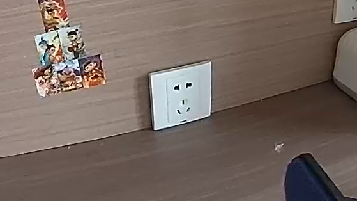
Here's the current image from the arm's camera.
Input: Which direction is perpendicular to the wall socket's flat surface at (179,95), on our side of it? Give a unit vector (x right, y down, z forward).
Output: x=0.36, y=0.47, z=-0.80
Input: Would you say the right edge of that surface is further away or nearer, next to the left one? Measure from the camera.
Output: Further away
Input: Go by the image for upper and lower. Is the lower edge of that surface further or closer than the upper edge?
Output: Further
